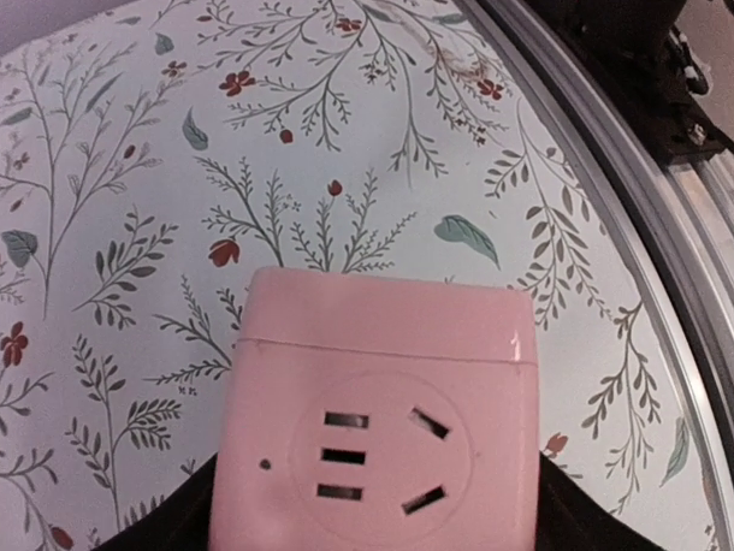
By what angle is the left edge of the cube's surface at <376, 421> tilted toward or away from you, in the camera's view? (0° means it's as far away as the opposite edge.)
2 degrees toward
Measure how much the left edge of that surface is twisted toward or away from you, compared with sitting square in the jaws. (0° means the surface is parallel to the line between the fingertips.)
2 degrees toward
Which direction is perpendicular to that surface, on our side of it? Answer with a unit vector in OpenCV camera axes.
x=0.01, y=-0.41, z=-0.91
